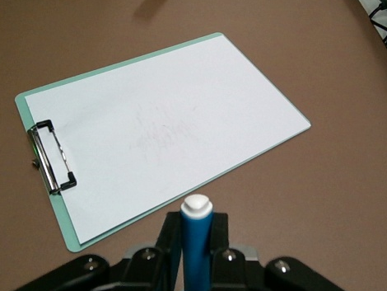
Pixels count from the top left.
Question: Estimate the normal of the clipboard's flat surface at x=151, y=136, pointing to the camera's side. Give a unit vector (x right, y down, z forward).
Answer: [0.05, -0.57, -0.82]

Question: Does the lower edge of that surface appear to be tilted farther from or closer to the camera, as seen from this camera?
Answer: closer

